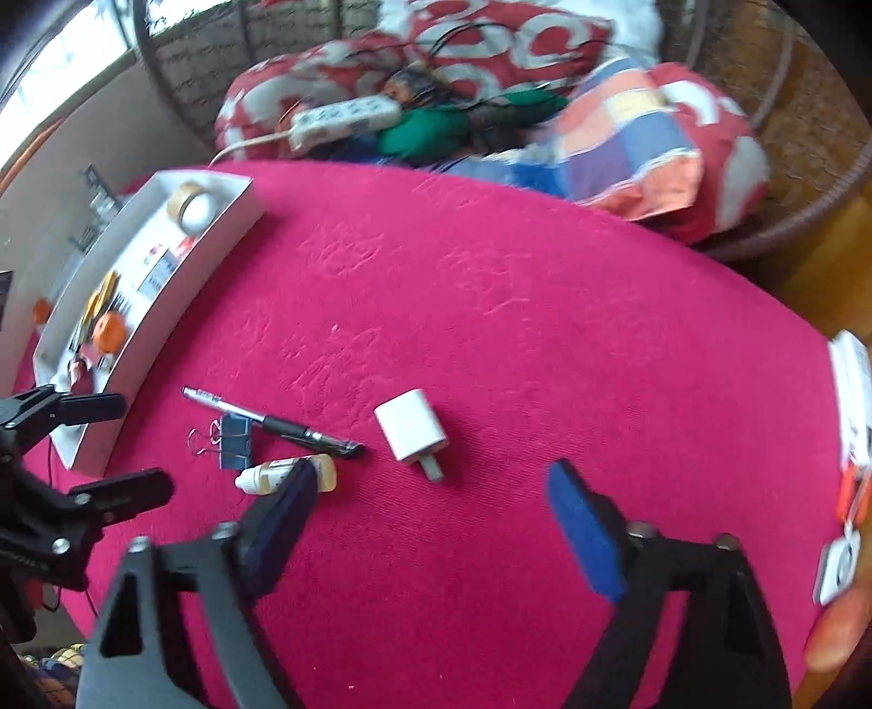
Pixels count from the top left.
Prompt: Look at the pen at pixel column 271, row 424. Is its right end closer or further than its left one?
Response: Closer

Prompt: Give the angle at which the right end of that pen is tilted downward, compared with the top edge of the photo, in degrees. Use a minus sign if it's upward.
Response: 21

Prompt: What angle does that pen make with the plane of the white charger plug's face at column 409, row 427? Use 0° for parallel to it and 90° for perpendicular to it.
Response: 5 deg

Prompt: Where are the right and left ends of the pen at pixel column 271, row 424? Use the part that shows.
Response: column 362, row 455 and column 183, row 388

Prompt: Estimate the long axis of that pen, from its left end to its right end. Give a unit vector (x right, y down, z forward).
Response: [0.96, 0.19, -0.18]

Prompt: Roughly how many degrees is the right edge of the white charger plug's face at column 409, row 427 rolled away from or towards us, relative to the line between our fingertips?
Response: Towards us by 11 deg

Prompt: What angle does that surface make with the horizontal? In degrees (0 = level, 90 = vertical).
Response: 7 deg

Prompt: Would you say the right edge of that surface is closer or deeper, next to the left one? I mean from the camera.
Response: Closer

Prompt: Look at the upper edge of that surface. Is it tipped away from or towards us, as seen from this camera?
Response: Away from us

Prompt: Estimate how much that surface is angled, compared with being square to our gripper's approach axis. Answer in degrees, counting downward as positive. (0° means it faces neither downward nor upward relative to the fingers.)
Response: -36

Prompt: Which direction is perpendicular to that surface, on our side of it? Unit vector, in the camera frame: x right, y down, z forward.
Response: [-0.18, -0.40, -0.90]

